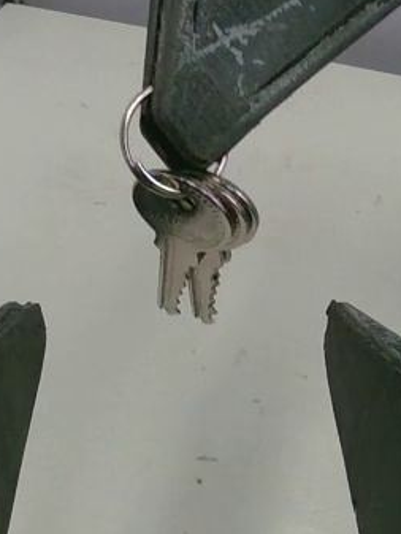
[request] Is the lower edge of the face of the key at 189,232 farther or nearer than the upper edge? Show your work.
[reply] Normal (right, down, forward): x=-0.25, y=0.63, z=-0.74
Result: Farther.
